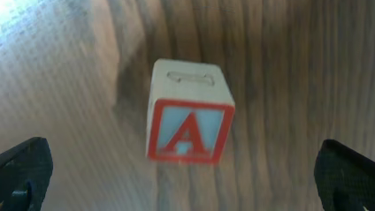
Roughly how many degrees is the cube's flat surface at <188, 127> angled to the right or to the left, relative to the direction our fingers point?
5 deg right
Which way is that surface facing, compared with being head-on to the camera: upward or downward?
down
